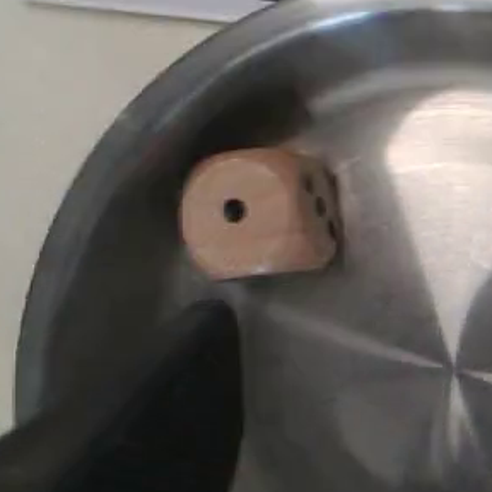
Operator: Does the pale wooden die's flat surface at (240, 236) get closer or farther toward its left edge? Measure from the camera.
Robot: Farther.
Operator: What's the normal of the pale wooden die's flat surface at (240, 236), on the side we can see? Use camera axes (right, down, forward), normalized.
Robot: (-0.35, -0.01, -0.94)
